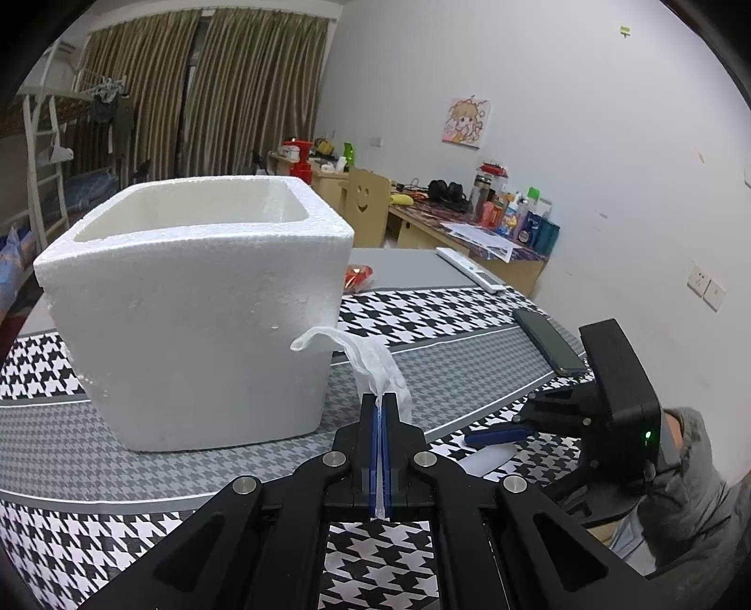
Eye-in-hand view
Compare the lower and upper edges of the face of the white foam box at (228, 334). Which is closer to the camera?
Upper
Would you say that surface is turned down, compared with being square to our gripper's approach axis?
Yes
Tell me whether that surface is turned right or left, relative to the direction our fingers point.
Right
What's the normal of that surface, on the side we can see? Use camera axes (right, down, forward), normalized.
(0.40, 0.55, -0.74)
